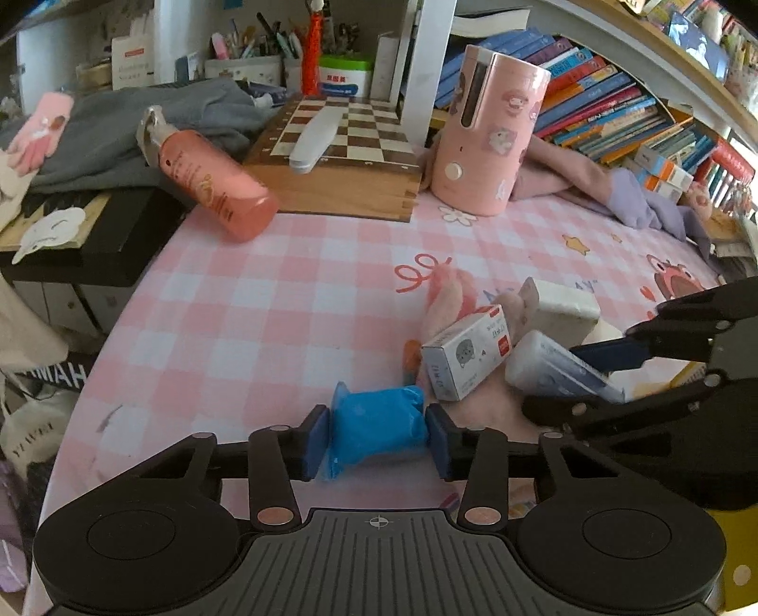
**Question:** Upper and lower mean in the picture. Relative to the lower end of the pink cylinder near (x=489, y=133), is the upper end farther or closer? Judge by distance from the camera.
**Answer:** Closer

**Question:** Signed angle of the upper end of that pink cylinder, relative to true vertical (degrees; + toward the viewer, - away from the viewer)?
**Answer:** 0

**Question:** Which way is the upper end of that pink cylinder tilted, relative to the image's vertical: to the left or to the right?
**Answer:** Right

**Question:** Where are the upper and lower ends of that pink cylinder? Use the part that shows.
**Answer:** (x=512, y=56) and (x=463, y=211)

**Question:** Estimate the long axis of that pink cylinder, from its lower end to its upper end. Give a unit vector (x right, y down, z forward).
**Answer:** [0.15, -0.69, -0.71]

